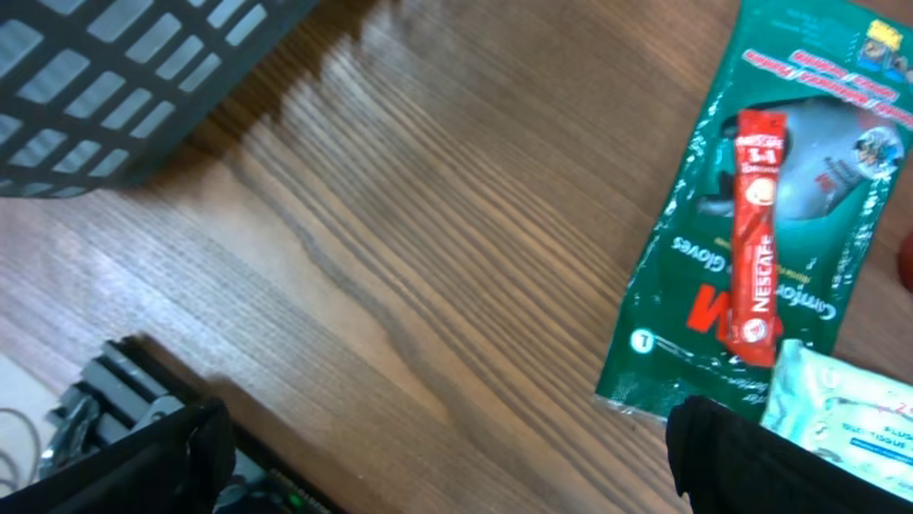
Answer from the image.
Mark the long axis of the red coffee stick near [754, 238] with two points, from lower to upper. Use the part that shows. [751, 365] and [757, 109]
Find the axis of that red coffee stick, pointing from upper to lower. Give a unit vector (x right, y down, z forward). (-0.07, 1.00, -0.07)
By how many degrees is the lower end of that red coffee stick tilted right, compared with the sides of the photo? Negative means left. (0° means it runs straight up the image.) -1
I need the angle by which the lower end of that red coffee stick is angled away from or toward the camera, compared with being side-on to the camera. Toward the camera by 8 degrees.
